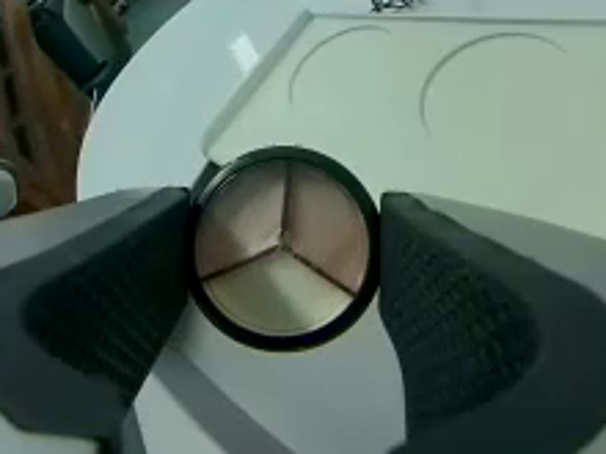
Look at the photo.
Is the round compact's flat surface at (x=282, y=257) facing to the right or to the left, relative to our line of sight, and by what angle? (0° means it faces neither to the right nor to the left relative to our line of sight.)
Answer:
0 degrees.
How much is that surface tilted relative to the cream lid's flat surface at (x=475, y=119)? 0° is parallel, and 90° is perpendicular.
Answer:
46 degrees.
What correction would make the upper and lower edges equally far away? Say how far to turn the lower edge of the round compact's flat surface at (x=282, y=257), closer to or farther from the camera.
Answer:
Turn it 10 degrees closer to the camera.
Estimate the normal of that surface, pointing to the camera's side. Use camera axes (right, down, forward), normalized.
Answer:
[0.05, 0.10, -0.99]
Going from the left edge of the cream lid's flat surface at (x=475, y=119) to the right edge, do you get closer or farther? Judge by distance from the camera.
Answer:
Closer.
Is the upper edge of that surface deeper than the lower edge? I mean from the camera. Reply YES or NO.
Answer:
YES
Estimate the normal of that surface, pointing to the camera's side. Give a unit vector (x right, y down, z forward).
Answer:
[-0.48, -0.41, -0.77]
